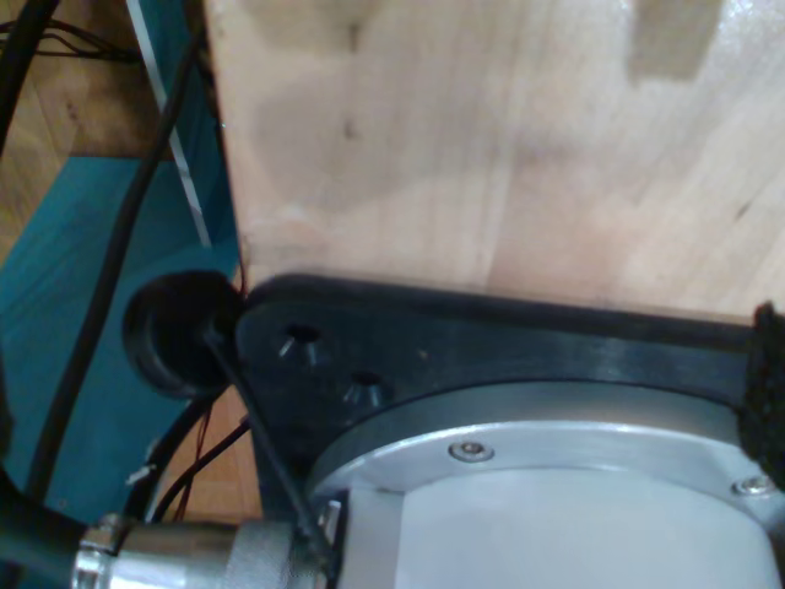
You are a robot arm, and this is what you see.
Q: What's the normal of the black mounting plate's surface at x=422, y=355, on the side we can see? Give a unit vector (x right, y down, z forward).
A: [-0.11, 0.73, -0.68]
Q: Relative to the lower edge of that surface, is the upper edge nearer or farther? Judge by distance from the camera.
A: Nearer
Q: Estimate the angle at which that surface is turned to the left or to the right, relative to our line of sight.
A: 8 deg left
